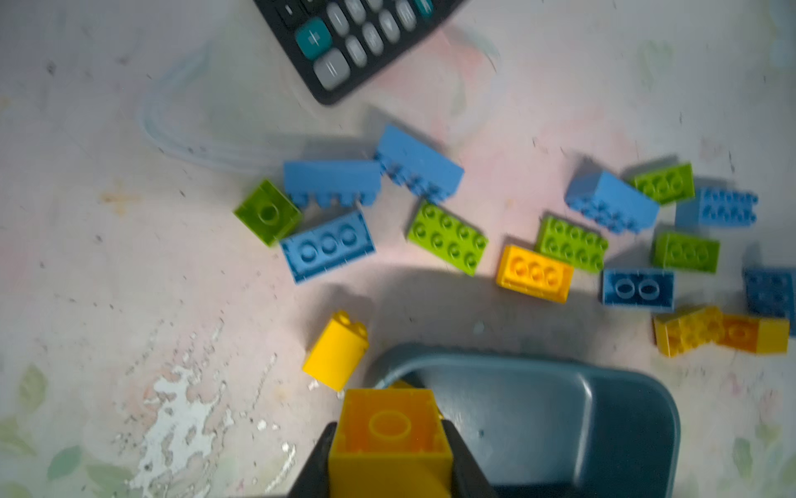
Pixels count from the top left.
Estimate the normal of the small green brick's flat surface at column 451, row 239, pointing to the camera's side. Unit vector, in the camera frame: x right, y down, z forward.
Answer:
[0.22, -0.04, -0.97]
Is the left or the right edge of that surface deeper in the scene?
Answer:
Right
